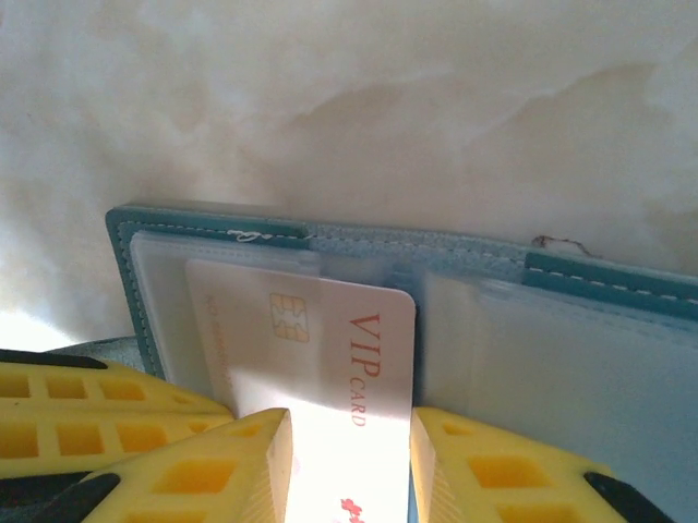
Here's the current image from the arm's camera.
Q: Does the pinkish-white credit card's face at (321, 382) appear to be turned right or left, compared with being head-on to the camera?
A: left
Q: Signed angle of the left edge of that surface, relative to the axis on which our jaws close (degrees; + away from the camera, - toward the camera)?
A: 22
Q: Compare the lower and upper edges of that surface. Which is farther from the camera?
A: lower
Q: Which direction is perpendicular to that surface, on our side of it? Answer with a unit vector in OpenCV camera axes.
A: [-0.38, 0.35, -0.86]
